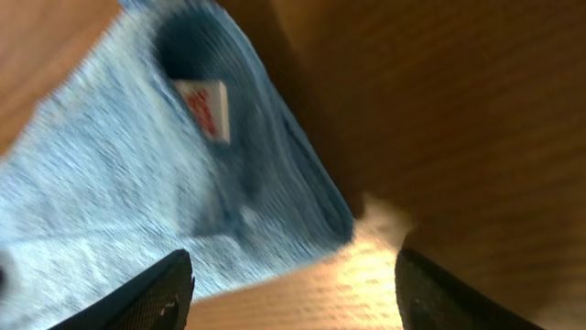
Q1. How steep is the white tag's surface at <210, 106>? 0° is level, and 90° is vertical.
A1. 8°

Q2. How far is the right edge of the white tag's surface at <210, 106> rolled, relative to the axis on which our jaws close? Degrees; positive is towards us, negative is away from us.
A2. 19

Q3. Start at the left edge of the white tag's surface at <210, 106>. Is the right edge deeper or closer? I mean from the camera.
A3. Closer

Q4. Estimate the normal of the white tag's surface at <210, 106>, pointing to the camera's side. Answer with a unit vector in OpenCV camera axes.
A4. (-0.33, 0.16, -0.93)

